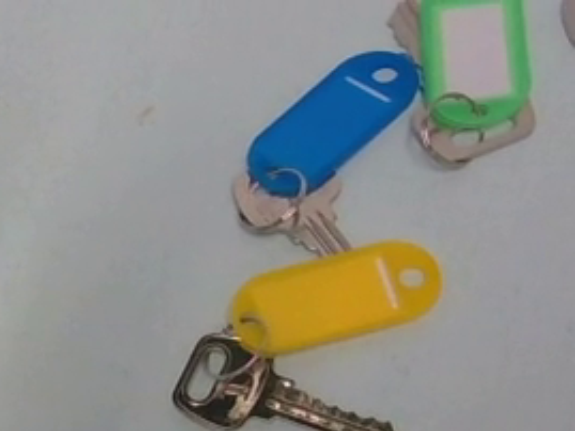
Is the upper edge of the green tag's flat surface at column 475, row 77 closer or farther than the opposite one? farther
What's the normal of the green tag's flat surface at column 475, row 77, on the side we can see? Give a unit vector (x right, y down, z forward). (0.04, -0.59, -0.81)
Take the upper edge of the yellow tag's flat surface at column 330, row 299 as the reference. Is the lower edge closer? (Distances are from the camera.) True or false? true
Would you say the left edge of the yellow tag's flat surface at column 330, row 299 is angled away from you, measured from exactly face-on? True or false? false
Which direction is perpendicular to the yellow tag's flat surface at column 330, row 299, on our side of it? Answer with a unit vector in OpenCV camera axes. (0.12, -0.50, -0.86)
